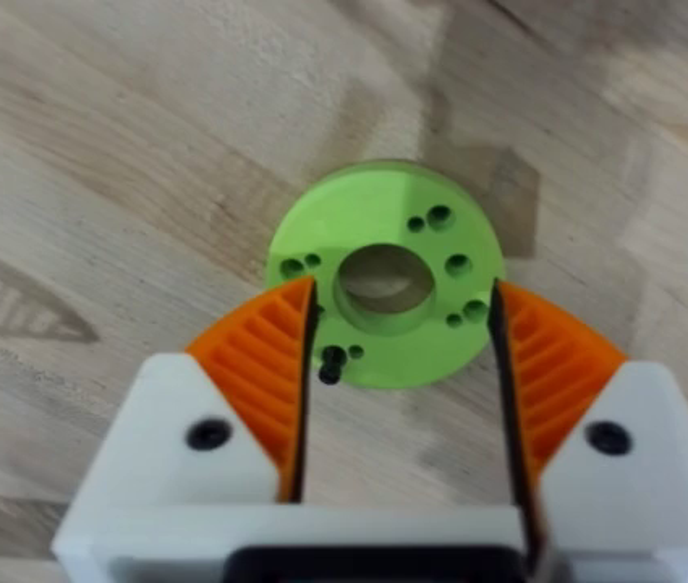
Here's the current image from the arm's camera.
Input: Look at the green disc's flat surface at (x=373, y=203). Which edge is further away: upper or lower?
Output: lower
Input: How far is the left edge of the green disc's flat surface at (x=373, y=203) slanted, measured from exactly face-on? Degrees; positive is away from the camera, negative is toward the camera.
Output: 6
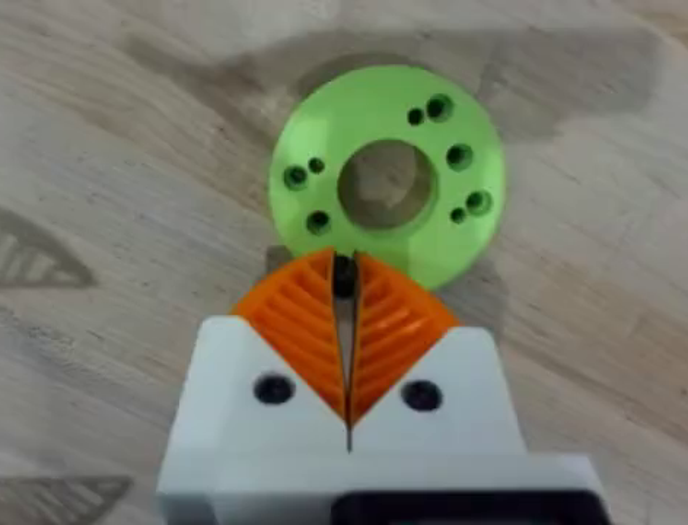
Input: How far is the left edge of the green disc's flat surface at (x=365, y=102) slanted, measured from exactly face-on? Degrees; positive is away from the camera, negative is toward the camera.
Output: -2
